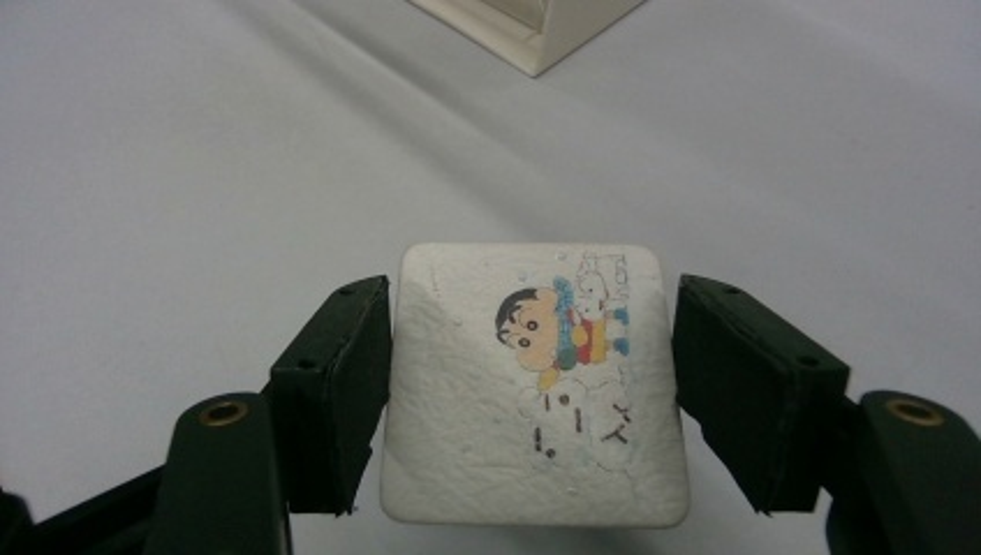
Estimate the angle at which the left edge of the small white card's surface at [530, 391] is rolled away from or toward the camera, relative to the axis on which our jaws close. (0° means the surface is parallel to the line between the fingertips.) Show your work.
Normal (right, down, forward): x=-0.03, y=-0.39, z=-0.92
Line between the fingertips: x=1.00, y=0.01, z=0.01
Result: 3 degrees away
